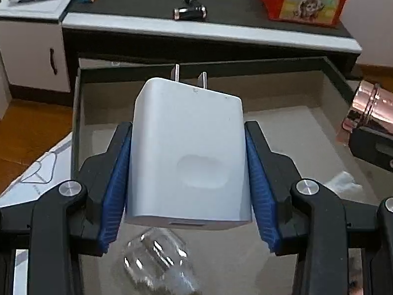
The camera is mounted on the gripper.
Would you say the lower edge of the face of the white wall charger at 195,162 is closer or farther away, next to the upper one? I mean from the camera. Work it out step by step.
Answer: Normal (right, down, forward): (0.38, -0.29, -0.88)
Result: Closer
